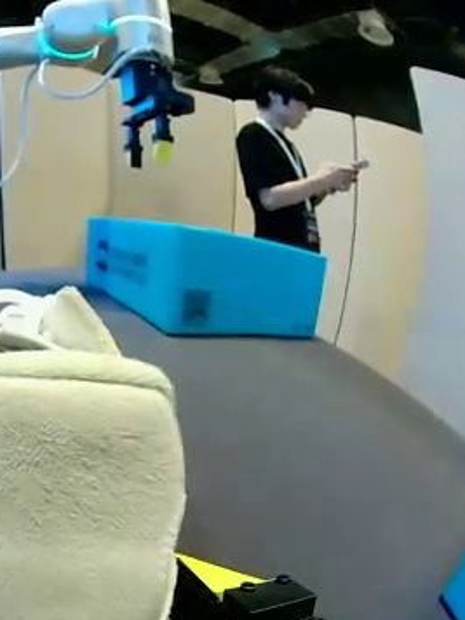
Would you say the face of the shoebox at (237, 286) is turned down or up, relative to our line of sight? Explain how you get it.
Normal (right, down, forward): x=0.61, y=0.27, z=-0.75
Result: Down.
